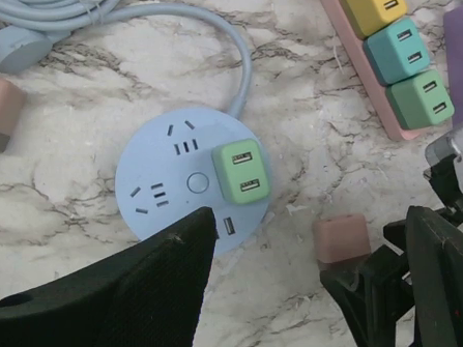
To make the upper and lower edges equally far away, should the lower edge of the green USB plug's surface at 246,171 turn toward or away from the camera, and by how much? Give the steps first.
Normal (right, down, forward): (0.16, 0.01, -0.99)
Result: 0°
